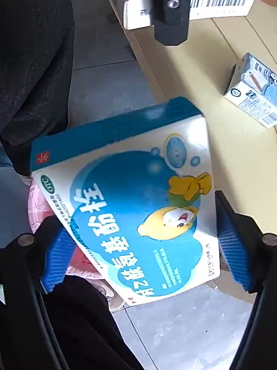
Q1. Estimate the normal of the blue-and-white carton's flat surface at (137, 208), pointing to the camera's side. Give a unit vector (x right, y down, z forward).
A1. x=0.14, y=0.53, z=-0.83

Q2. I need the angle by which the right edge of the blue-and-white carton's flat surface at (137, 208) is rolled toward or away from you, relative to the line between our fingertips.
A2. 10° away

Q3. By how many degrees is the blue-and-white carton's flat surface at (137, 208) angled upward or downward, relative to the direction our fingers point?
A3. 6° down

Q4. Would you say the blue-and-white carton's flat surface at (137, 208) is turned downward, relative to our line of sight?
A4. Yes

